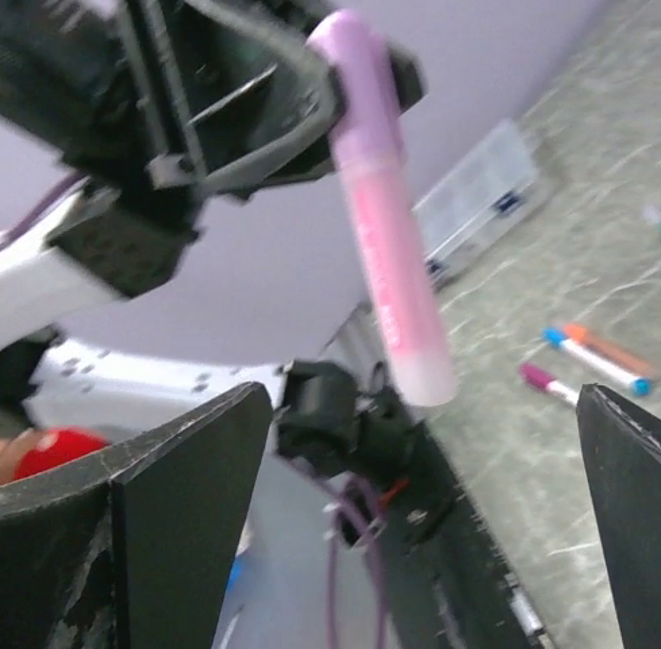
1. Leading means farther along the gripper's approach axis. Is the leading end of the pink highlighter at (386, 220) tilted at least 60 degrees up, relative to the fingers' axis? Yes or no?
No
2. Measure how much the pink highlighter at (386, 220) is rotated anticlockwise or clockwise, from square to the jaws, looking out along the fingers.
Anticlockwise by 13 degrees
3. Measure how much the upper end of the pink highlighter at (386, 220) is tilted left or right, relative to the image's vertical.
Left by 11 degrees
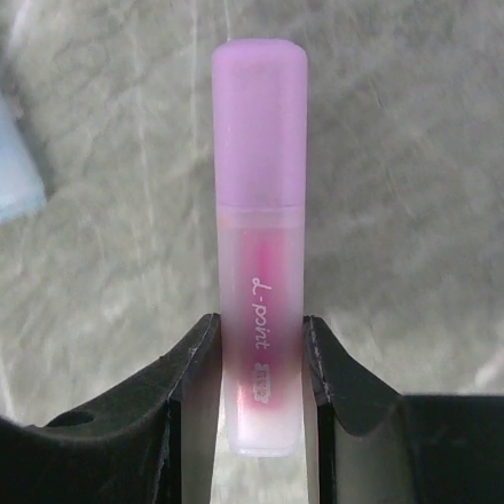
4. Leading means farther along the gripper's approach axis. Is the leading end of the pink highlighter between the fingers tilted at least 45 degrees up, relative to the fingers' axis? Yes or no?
Yes
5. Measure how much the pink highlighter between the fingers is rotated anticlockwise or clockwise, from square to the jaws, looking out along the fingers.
0 degrees
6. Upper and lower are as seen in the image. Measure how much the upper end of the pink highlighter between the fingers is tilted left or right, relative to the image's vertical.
Left by 1 degree
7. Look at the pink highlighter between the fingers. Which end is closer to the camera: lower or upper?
The upper end
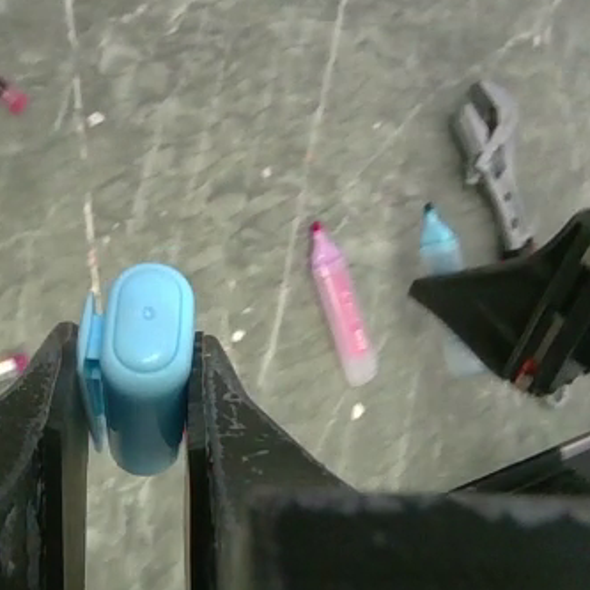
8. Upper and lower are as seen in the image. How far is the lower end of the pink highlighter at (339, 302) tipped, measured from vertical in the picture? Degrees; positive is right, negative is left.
17
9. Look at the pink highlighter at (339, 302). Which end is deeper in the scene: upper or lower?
The lower end
